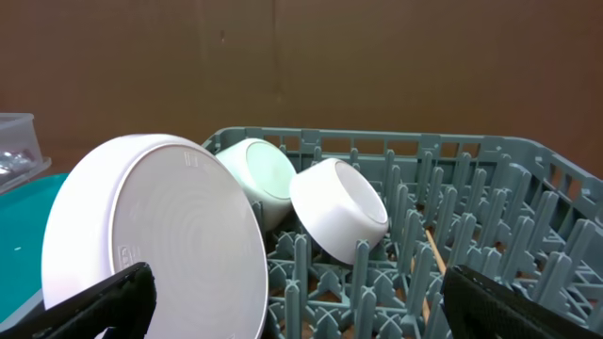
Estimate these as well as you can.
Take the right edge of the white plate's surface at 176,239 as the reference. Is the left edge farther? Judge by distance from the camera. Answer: Nope.
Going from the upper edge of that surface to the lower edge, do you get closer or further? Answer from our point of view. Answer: Closer.
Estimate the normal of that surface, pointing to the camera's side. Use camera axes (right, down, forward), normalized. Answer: x=0.90, y=-0.34, z=-0.27
